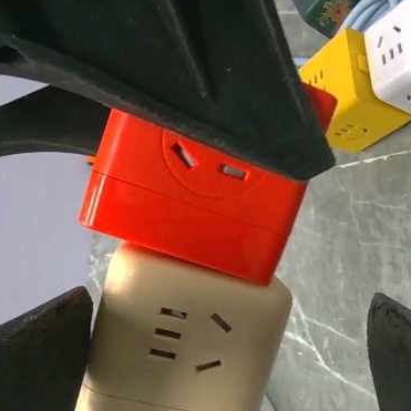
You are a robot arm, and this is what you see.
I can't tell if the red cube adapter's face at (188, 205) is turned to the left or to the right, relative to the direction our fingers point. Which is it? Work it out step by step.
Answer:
Normal (right, down, forward): (0.06, 0.07, -1.00)
Fingers: (0.07, -0.72, 0.69)
Result: Right
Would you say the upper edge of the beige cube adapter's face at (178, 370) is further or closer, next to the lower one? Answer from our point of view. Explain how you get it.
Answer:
Normal (right, down, forward): (0.04, 0.08, -1.00)
Result: Closer
